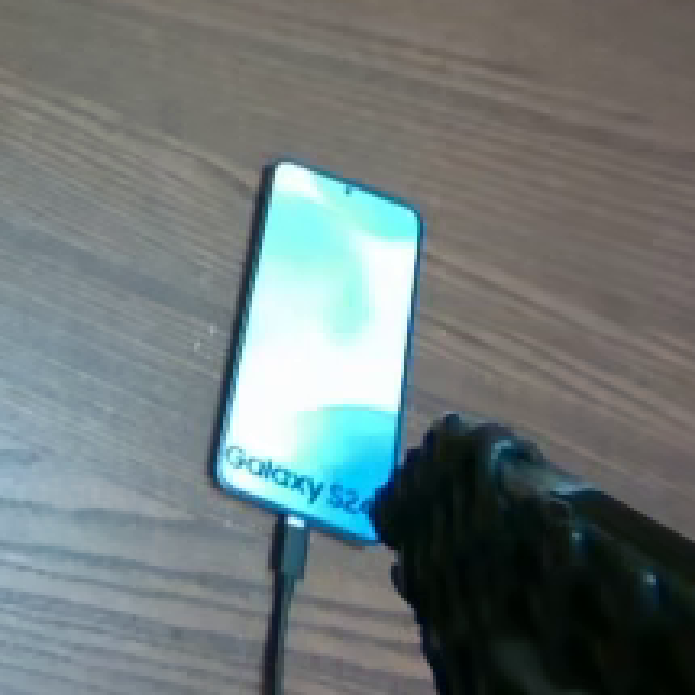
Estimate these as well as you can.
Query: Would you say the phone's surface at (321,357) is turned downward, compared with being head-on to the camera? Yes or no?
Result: no
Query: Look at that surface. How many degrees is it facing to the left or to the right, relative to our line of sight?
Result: 30 degrees to the right
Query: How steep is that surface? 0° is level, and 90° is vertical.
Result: 3 degrees
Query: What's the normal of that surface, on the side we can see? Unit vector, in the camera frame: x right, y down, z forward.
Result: [0.50, -0.24, -0.83]
